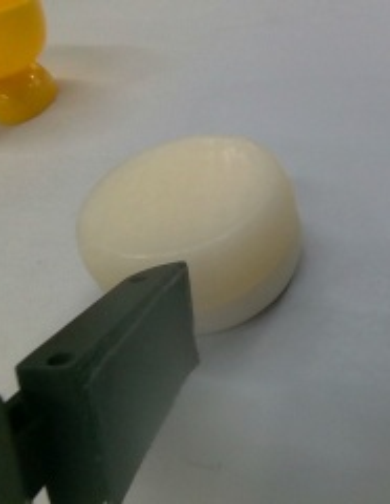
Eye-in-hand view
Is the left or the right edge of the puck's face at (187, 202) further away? left
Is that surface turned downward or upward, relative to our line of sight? up
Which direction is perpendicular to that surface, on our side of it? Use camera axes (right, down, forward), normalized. [-0.31, -0.63, -0.71]
